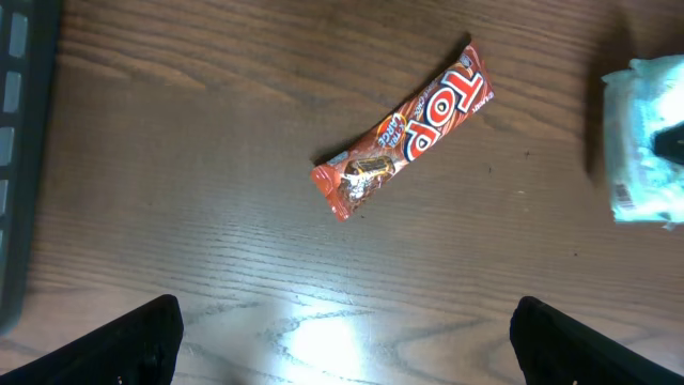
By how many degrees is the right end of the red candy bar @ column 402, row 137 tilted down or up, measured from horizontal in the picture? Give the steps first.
Ends: right column 491, row 68; left column 322, row 199
Result: 38° up

